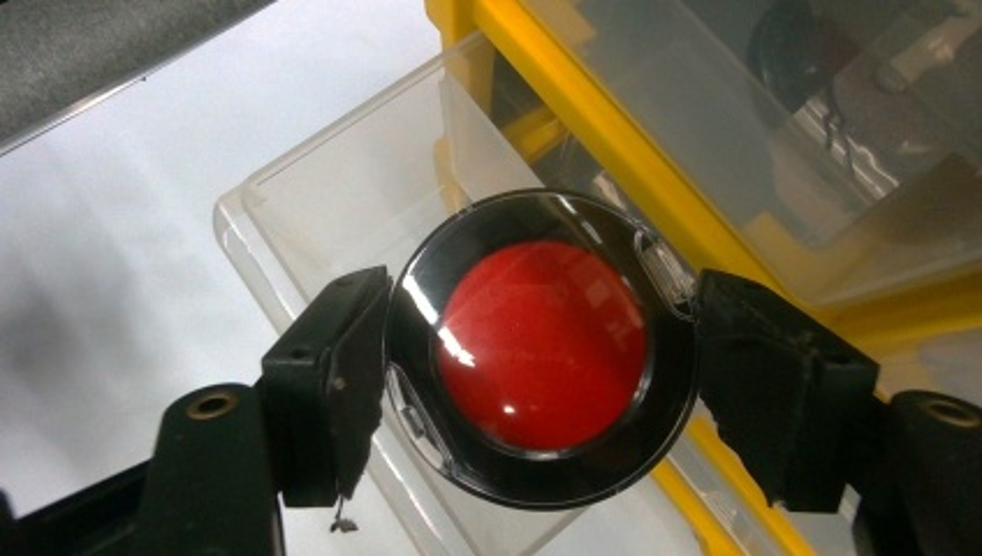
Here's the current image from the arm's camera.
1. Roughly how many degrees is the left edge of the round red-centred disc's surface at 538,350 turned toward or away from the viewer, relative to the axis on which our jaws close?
0 degrees
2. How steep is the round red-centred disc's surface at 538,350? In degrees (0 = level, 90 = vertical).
11 degrees
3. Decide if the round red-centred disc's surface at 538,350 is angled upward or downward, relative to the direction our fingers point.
Up
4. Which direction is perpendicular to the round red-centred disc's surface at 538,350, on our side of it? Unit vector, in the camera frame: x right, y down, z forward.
[0.00, -0.08, -1.00]
